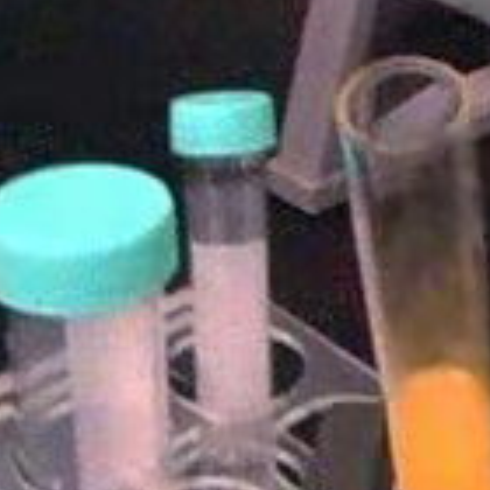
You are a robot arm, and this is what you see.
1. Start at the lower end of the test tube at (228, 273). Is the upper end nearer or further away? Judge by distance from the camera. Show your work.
Ends: upper (224, 93); lower (233, 459)
Axis, lower to upper (right, down, forward): (-0.04, -0.97, -0.26)
Result: Nearer
